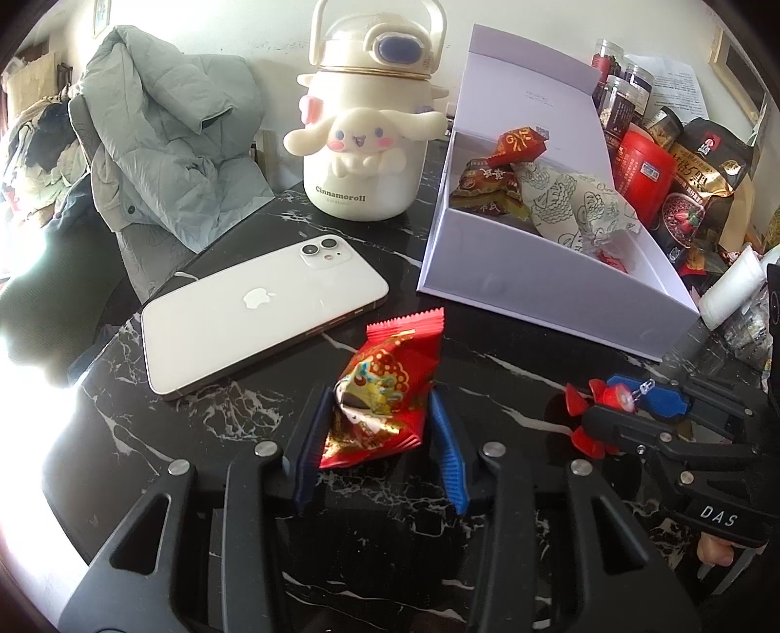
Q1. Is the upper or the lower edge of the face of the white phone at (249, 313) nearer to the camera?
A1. the lower edge

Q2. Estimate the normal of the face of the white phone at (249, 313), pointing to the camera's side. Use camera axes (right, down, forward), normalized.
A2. x=0.14, y=-0.64, z=-0.76

